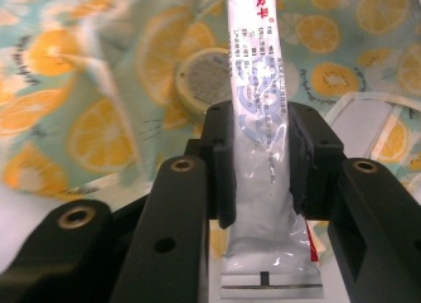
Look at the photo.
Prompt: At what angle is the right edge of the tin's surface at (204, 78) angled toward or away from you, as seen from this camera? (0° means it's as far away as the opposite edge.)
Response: 4 degrees away from me

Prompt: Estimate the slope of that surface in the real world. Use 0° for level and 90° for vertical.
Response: 1 degree

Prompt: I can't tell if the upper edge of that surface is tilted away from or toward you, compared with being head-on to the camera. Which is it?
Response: away from me

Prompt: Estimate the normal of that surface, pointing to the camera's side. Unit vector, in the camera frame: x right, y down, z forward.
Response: [0.06, -0.33, -0.94]

